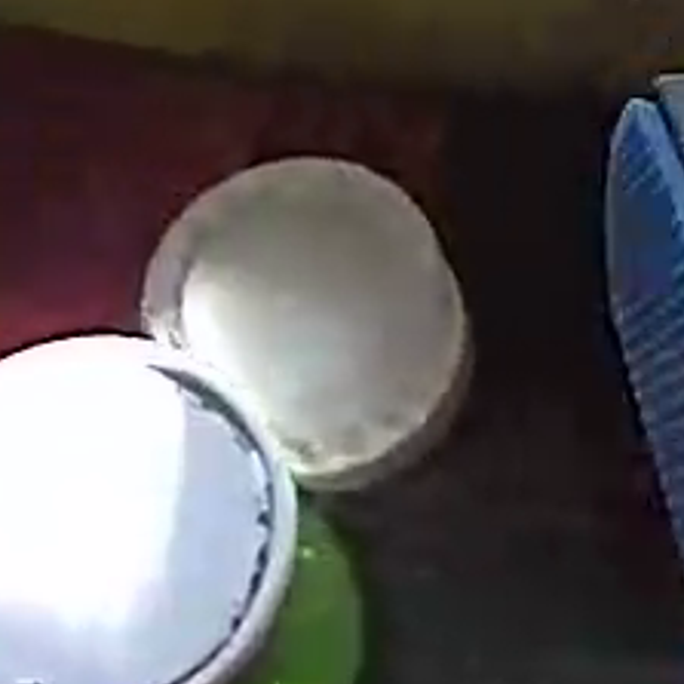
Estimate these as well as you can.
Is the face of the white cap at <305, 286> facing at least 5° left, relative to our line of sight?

yes

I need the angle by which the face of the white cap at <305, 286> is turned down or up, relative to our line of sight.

19° up

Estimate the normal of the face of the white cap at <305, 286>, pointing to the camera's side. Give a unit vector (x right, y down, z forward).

x=-0.23, y=-0.29, z=-0.93

